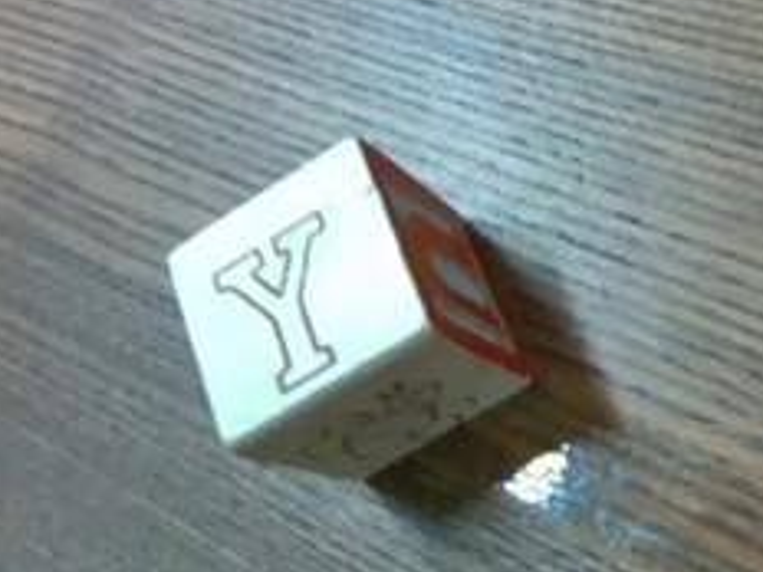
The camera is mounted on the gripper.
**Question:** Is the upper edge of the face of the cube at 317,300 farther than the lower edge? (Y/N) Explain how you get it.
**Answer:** Normal (right, down, forward): [-0.51, -0.28, -0.81]
Result: Y

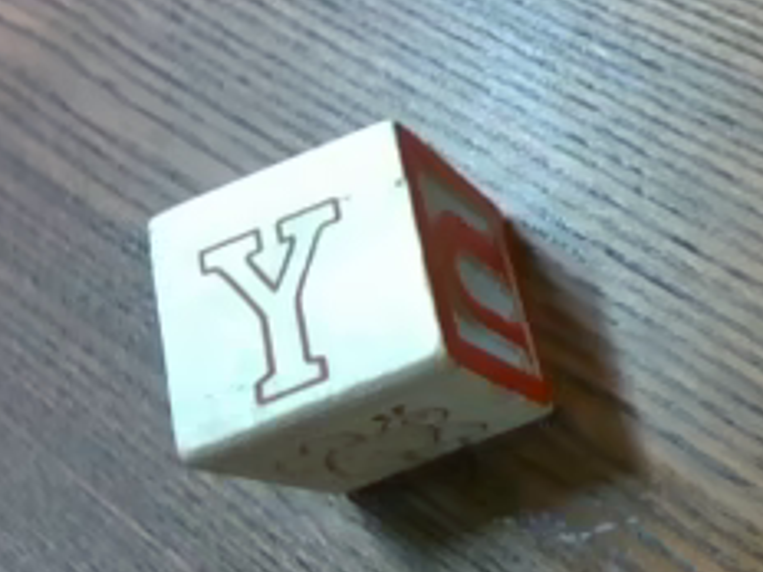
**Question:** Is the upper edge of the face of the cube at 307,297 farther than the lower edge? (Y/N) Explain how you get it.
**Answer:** Normal (right, down, forward): [-0.50, -0.29, -0.82]
Result: Y

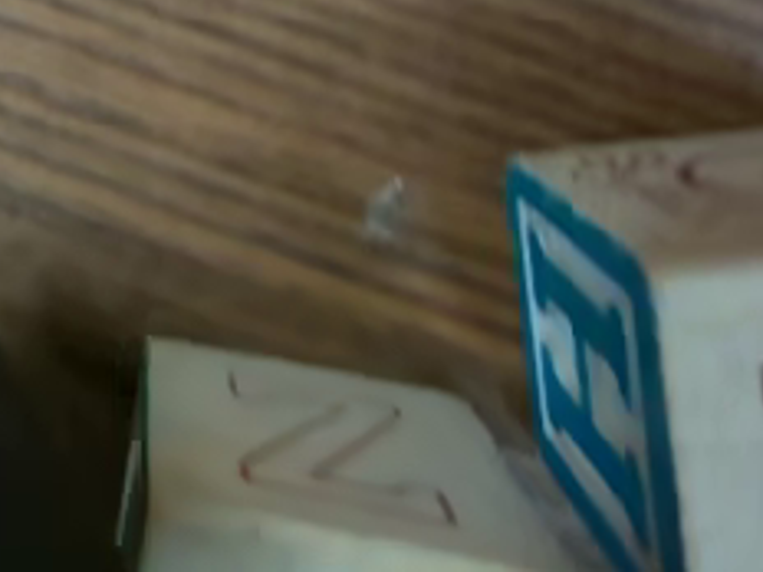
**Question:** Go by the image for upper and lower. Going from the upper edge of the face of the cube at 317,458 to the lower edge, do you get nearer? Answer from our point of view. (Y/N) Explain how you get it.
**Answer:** Normal (right, down, forward): [0.15, -0.95, -0.28]
Result: Y

